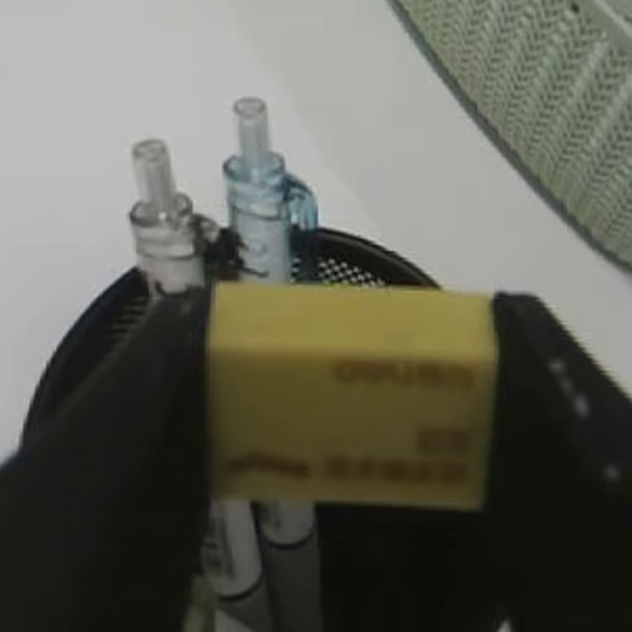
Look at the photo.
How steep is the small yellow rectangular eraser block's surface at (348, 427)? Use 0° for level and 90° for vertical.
56 deg

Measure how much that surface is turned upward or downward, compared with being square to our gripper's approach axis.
1 deg upward

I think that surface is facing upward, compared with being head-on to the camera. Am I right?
no

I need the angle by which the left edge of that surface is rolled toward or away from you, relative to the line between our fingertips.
1 deg away from me

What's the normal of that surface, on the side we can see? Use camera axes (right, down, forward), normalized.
(-0.04, 0.54, -0.84)

